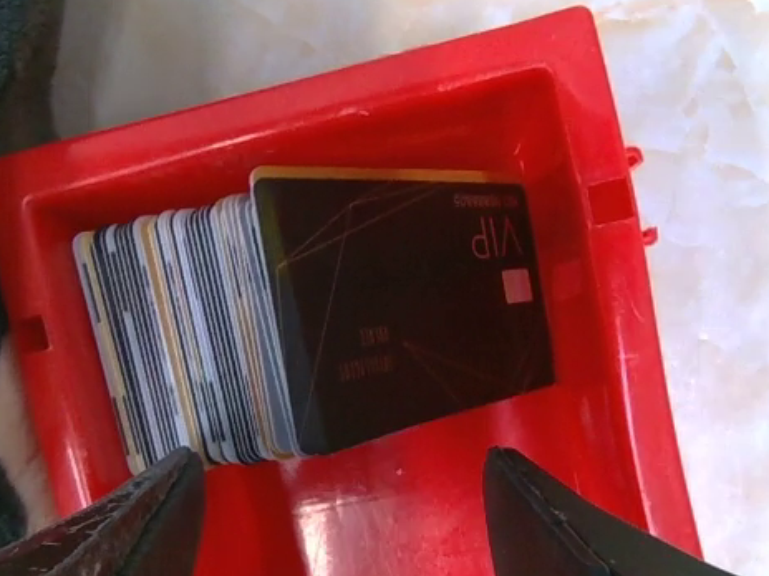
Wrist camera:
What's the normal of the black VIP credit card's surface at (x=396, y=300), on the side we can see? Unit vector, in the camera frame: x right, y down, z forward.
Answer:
x=0.60, y=-0.06, z=-0.80
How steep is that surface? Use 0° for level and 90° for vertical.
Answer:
42°
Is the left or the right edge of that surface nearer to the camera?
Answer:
left
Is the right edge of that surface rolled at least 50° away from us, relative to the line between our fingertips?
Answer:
no
